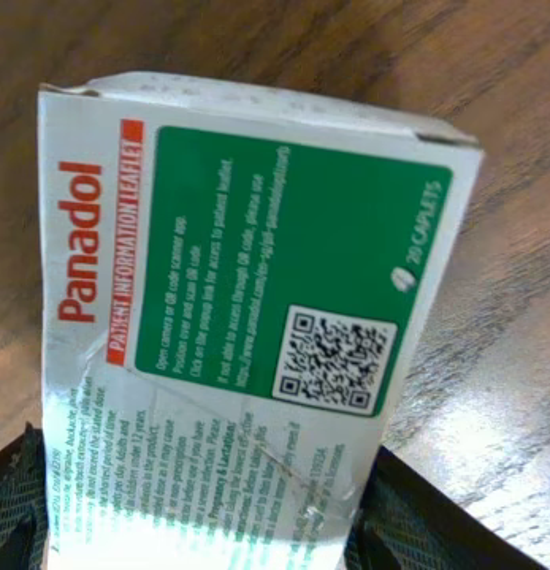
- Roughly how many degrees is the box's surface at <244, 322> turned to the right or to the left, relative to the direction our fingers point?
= to the left by 7 degrees
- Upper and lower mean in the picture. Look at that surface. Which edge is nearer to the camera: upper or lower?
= the upper edge
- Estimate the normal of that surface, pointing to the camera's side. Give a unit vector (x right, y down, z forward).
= x=0.02, y=0.36, z=-0.93
